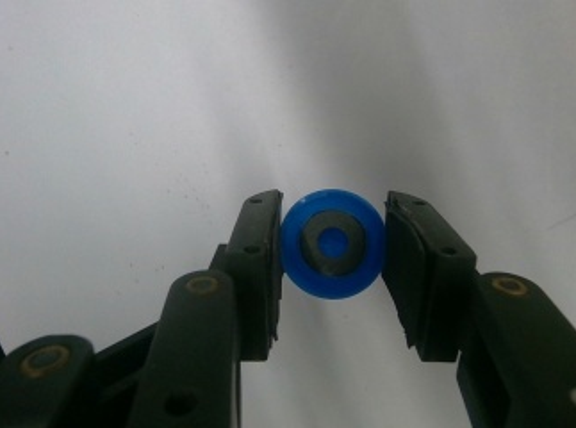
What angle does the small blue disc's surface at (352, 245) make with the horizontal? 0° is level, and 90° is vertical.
4 degrees

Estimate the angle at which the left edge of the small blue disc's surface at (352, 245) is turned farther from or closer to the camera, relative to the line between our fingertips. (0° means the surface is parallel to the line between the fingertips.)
Closer to the camera by 4 degrees

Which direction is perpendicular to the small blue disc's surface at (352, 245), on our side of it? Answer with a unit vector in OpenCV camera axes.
[0.04, 0.05, -1.00]

